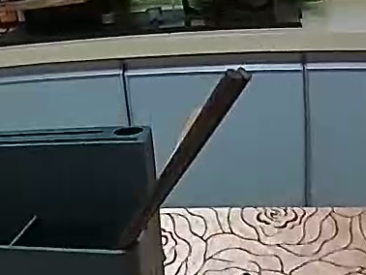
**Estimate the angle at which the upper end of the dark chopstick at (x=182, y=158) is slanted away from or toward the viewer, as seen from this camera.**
41° toward.

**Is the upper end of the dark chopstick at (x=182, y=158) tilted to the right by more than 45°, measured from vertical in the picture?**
No.

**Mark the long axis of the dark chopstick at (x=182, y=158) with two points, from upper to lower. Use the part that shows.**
(x=241, y=67) and (x=120, y=248)

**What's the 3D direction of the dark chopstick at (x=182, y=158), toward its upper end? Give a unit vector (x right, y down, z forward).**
(0.43, -0.66, -0.61)

